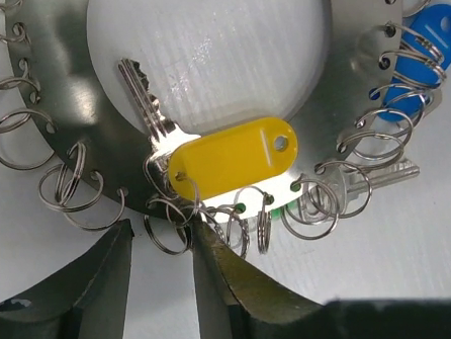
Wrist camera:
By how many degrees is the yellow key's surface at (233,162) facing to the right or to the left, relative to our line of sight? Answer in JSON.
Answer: {"direction": "right", "degrees": 16}
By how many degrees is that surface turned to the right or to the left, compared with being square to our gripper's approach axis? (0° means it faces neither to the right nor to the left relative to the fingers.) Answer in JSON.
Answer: {"direction": "right", "degrees": 7}
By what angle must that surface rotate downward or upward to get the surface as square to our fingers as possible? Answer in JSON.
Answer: {"turn": "down", "degrees": 39}
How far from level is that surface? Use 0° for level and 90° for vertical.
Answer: 1°
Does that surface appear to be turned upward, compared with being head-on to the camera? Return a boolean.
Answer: false
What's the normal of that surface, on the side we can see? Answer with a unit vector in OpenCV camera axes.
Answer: [0.25, 0.16, -0.95]
